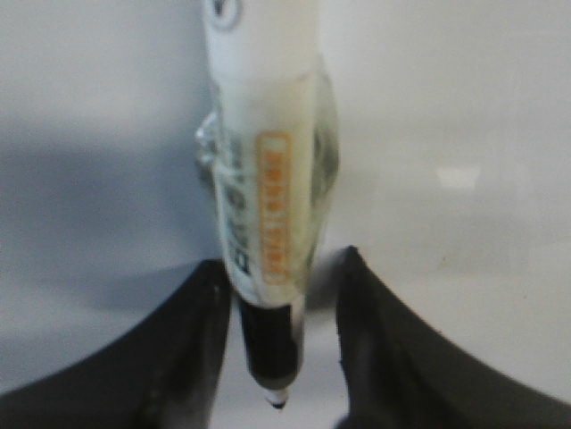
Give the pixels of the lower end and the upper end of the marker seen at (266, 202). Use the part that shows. (273, 408) and (259, 0)
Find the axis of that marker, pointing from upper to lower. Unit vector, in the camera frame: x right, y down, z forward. (0.00, 0.81, 0.59)
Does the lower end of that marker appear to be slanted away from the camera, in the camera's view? Yes
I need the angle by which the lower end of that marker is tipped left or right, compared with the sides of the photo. 2 degrees right
